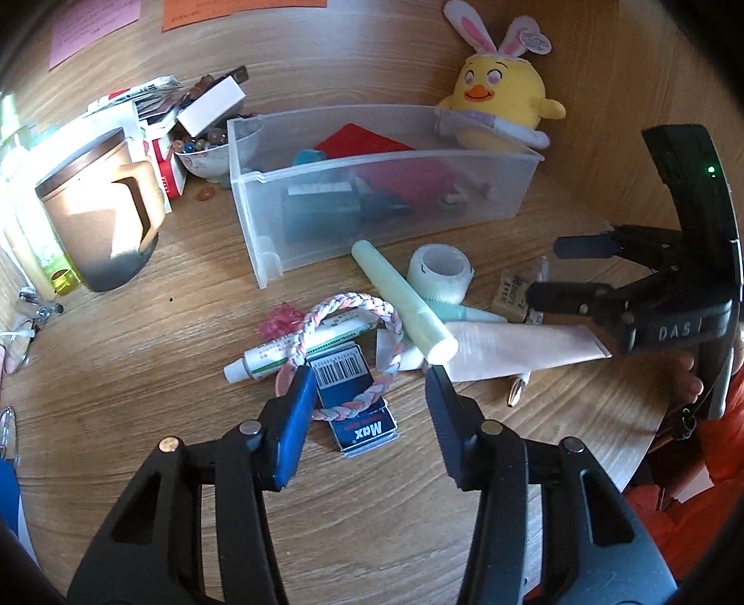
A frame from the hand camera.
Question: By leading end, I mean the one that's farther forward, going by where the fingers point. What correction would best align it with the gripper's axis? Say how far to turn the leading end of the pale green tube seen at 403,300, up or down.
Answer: Turn it down by 19 degrees

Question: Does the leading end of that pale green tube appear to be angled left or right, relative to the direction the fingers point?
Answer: Left

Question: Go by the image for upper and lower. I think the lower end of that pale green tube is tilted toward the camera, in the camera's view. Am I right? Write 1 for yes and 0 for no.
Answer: 1

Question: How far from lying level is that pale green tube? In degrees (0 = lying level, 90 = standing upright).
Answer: 15 degrees

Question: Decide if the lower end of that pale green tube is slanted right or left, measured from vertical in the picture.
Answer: Right

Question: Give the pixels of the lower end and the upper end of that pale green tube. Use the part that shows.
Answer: 450,359 and 355,242

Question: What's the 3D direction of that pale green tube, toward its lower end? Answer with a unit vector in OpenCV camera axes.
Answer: [0.36, 0.54, -0.76]

